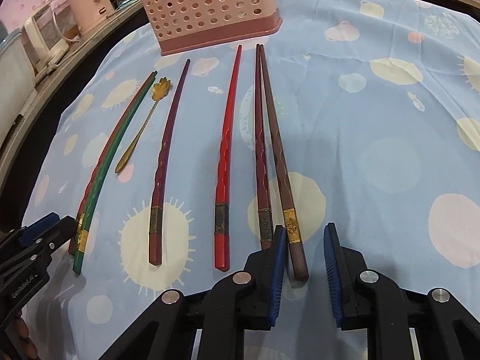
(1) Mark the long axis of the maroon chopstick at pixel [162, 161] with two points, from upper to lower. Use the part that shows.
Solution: [189, 59] and [155, 266]
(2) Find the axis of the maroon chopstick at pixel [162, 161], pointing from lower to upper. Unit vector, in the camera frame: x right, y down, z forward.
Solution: (-0.07, -0.83, 0.55)
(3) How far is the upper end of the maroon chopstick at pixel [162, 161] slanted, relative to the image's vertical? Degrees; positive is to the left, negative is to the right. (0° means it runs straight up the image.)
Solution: -9
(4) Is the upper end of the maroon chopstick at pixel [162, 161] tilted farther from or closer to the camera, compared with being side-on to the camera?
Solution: farther
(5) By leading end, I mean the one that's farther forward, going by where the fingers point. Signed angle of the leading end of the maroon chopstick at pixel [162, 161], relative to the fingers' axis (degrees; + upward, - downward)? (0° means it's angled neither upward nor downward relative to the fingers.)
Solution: 43
